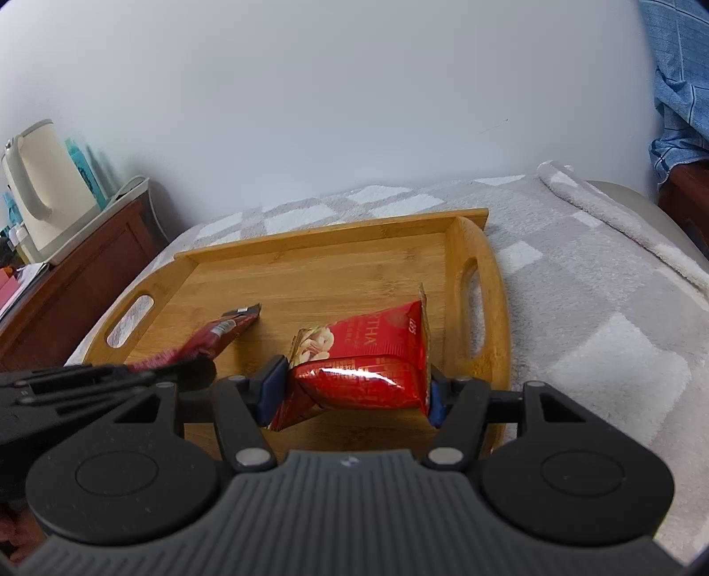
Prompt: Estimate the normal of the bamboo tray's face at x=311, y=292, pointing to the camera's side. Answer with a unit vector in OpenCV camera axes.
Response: [-0.26, -0.75, -0.61]

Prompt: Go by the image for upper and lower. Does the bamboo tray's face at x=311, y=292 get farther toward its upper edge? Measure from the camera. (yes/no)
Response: Yes.

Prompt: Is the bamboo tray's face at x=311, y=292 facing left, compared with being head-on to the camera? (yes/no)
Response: Yes.

